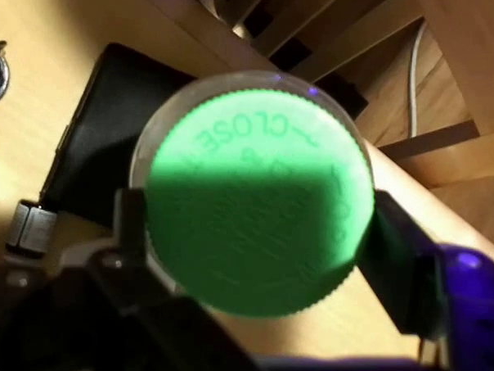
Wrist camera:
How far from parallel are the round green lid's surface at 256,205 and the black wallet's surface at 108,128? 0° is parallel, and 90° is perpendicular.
11°.
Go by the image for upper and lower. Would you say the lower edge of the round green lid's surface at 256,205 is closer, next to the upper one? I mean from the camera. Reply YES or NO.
NO
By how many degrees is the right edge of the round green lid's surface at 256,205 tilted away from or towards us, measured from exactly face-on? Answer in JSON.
{"direction": "away", "degrees": 5}
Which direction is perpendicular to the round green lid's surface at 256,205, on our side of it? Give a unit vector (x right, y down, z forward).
(0.06, 0.17, -0.98)
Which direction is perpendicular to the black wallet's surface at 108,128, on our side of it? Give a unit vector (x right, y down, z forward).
(0.17, 0.01, -0.99)
